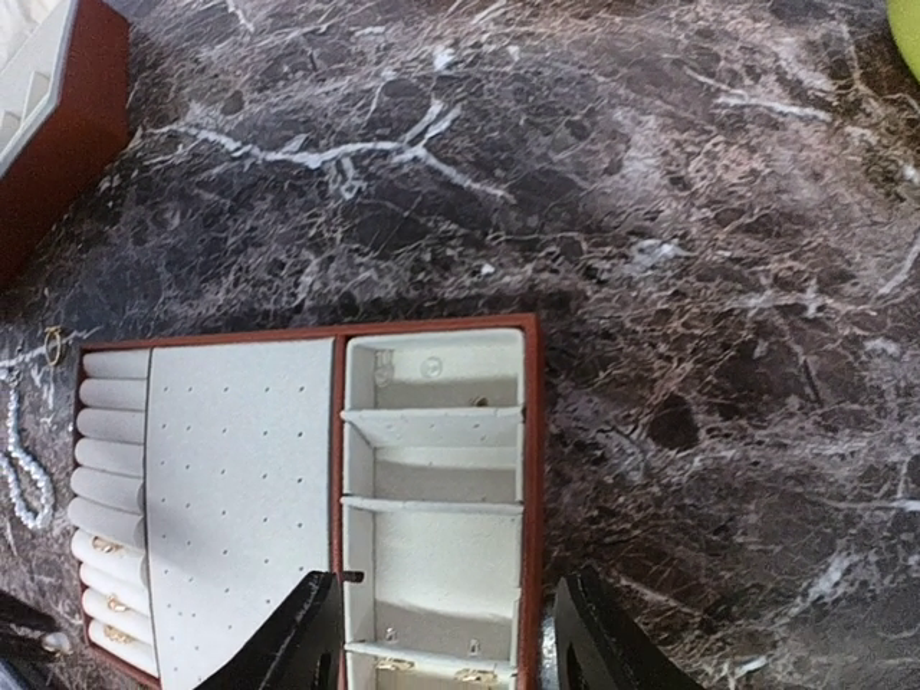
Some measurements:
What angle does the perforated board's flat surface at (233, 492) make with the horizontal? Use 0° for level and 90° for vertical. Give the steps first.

Normal (right, down, forward): [-0.26, -0.17, -0.95]
Up: [-0.26, -0.16, -0.95]
Result: 0 deg.

